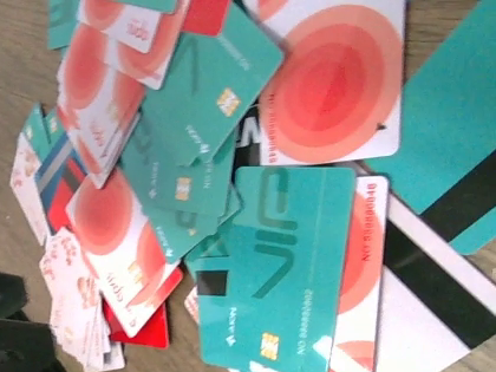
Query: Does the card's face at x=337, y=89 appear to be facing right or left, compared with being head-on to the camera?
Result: Left
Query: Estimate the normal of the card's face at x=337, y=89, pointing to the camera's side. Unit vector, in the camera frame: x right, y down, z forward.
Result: [-0.60, -0.02, -0.80]
